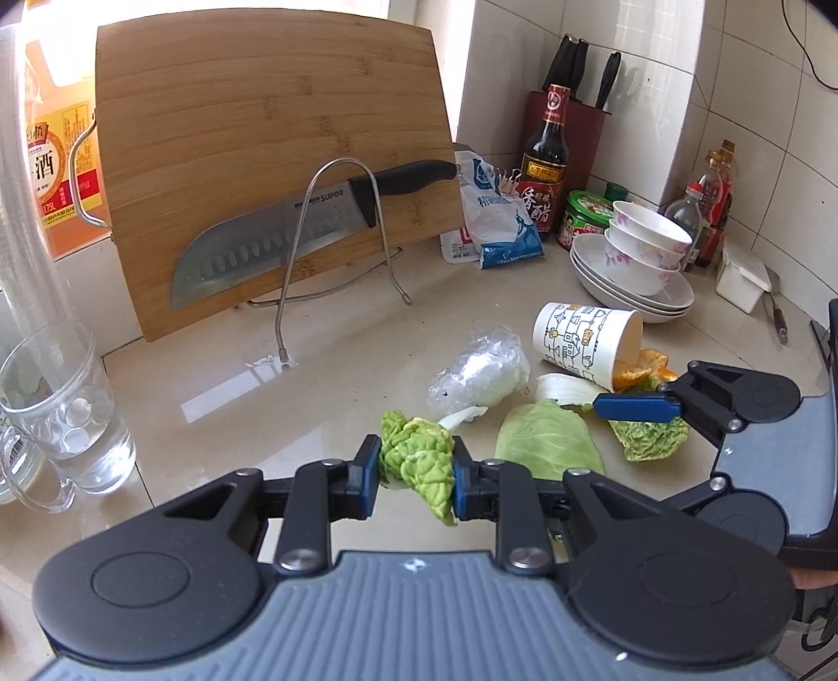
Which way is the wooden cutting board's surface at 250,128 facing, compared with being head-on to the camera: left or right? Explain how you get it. Normal (right, down, forward): (0.70, 0.16, -0.69)
Result: right
